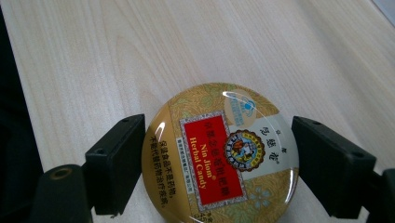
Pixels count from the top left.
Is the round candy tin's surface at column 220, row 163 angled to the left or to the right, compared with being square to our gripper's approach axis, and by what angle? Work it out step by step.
Normal (right, down, forward): x=-0.01, y=-0.19, z=-0.98
Fingers: x=-0.01, y=-0.31, z=0.95
Result: 1 degree left
